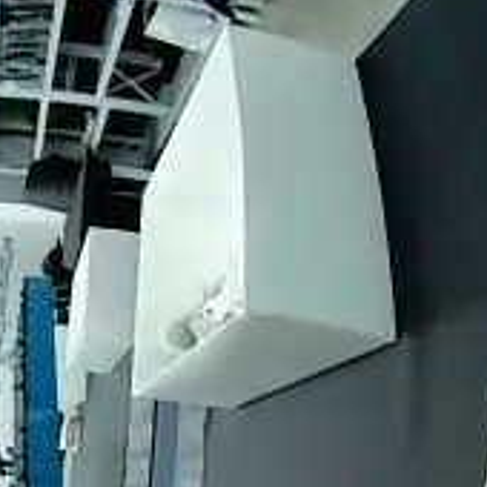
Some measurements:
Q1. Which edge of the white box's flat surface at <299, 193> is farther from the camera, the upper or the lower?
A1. The upper edge

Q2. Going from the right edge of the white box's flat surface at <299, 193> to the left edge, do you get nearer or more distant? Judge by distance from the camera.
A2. Nearer

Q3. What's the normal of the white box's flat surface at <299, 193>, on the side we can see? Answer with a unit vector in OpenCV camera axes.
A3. [0.43, -0.40, -0.81]

